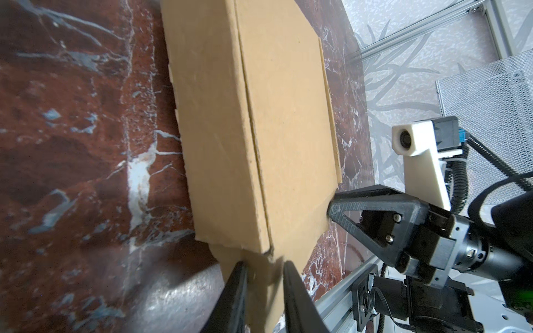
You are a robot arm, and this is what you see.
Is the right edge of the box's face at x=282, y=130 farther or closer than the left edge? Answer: Farther
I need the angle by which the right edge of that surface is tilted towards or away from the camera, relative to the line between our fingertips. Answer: 56° away
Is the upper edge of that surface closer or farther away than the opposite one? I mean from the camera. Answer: Farther away
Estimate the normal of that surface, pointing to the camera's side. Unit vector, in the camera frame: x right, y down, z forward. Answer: (0.84, -0.09, -0.54)
